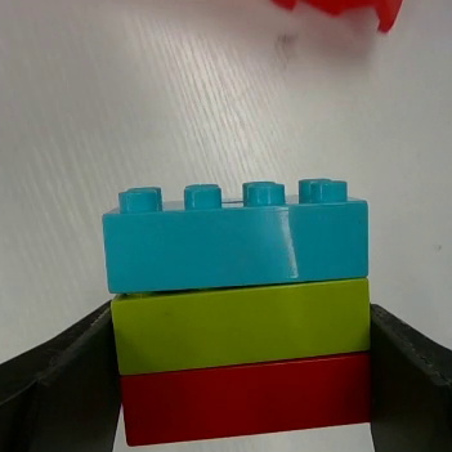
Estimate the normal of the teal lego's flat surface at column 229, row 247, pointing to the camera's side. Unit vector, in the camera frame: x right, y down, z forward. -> x=0.05, y=0.09, z=-1.00
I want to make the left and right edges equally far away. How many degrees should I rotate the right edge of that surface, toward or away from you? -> turn it toward me by 3 degrees
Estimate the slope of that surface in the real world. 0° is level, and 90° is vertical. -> 10 degrees
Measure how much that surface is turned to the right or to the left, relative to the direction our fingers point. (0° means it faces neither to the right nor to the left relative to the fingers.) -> right by 8 degrees
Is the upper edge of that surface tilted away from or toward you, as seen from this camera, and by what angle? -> toward by 7 degrees
